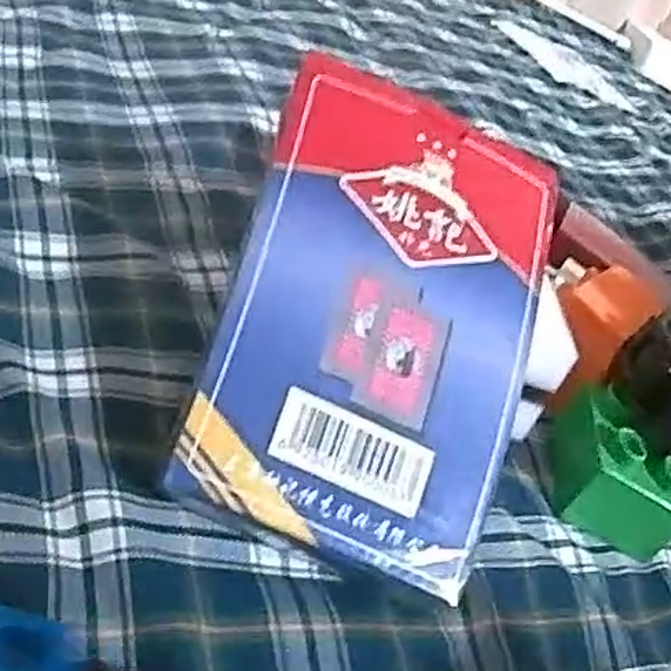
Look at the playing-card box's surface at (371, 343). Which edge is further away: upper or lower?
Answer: Upper.
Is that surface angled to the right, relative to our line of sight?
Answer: Yep.
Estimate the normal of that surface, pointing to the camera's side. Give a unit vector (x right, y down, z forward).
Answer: [0.31, -0.26, -0.92]
